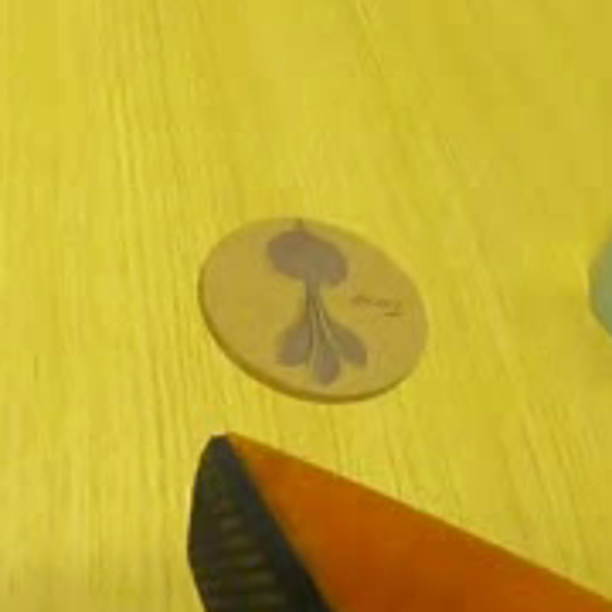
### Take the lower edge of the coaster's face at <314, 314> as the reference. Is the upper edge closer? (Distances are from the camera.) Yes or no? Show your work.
Normal (right, down, forward): [0.37, -0.60, -0.71]
Result: No.

